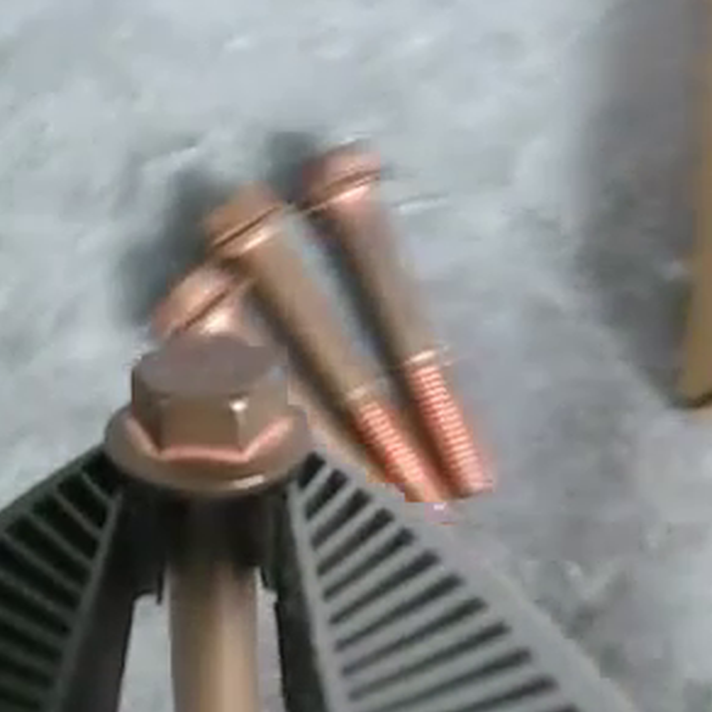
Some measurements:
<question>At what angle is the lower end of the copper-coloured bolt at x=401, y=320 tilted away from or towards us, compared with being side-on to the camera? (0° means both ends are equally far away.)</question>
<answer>Towards us by 4°.</answer>
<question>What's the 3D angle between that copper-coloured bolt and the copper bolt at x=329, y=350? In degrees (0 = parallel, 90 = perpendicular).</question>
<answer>14°.</answer>
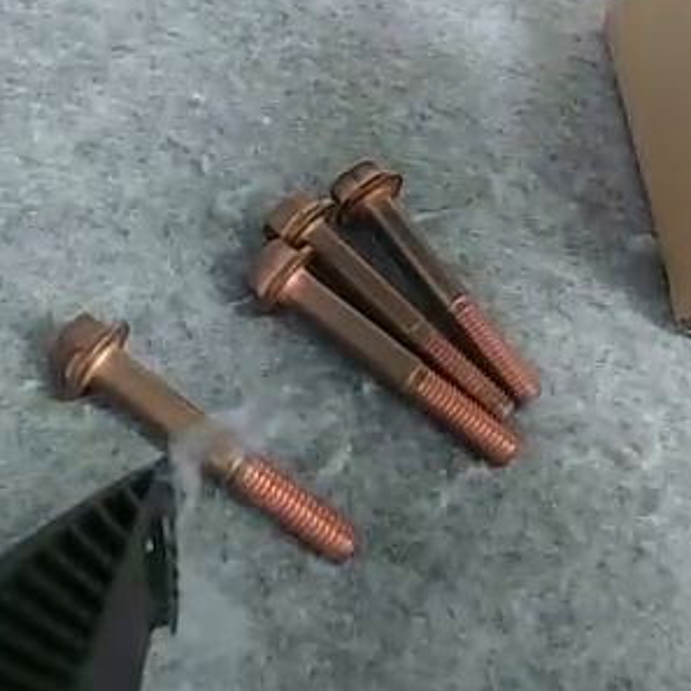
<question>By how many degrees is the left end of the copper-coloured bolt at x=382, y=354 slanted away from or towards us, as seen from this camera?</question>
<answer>Away from us by 2°.</answer>
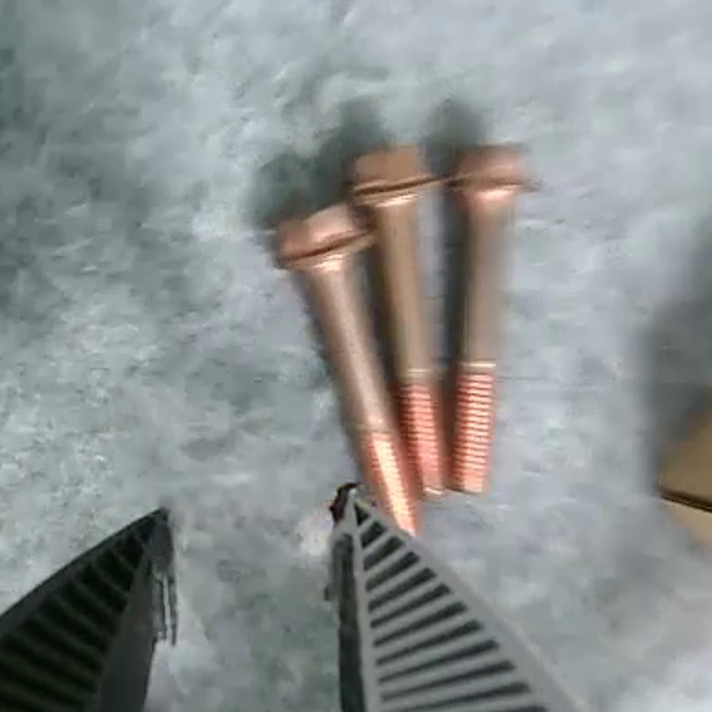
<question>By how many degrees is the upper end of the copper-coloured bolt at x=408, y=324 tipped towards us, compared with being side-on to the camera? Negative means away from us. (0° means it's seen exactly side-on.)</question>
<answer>12</answer>
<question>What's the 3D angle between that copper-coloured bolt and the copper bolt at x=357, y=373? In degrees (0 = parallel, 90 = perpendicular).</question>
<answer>8°.</answer>
